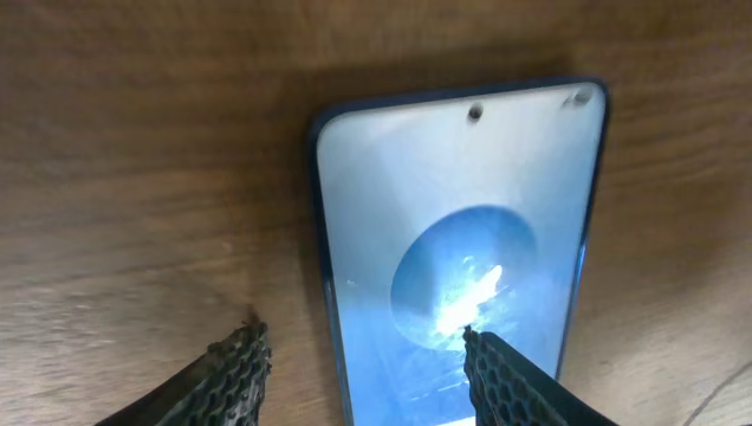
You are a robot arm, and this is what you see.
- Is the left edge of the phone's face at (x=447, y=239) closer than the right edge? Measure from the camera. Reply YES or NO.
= YES
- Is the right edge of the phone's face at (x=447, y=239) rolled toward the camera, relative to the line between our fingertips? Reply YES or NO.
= NO
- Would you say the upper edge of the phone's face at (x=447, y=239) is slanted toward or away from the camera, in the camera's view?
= Toward.
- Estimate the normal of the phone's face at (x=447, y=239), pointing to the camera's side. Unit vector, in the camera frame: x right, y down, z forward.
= [0.29, 0.37, -0.88]
